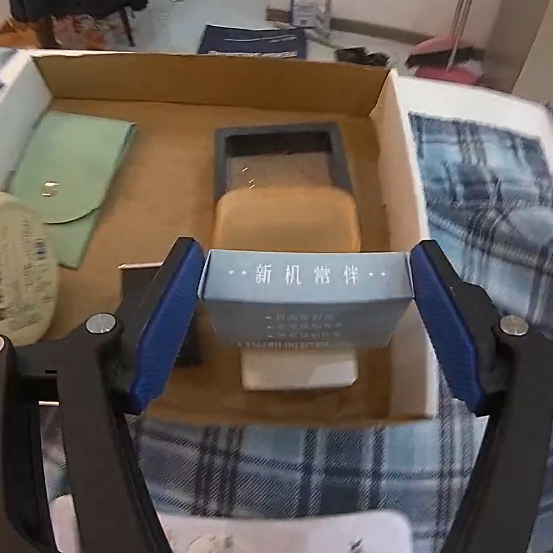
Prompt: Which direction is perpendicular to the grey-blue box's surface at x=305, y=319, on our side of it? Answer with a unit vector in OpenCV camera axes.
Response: [-0.03, 0.86, -0.52]

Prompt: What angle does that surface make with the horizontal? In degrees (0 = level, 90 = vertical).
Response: 79 degrees

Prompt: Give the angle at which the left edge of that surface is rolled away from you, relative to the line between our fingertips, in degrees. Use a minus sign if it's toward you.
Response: -1

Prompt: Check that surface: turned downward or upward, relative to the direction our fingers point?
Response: Down

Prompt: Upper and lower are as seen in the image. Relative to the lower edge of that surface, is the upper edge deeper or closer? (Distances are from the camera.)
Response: Closer

